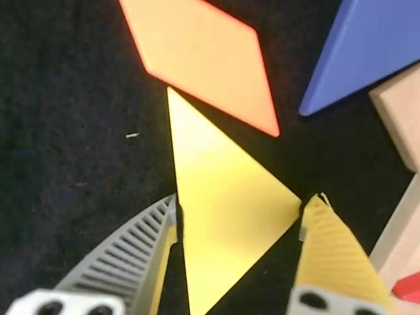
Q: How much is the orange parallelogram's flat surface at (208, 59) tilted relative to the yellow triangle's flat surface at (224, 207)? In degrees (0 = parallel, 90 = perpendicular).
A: 3°
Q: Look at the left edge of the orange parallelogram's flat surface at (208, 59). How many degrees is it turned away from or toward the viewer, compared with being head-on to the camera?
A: 3° toward
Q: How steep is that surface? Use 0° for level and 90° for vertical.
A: 1°
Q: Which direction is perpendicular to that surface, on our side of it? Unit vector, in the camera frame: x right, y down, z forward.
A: [0.05, 0.36, -0.93]
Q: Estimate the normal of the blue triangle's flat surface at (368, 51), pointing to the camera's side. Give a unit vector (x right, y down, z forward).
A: [0.05, 0.36, -0.93]
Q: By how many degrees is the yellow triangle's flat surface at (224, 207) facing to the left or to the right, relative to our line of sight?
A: 5° right
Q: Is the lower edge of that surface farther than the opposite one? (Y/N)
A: Y
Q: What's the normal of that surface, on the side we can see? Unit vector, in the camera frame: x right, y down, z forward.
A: [0.03, 0.32, -0.95]
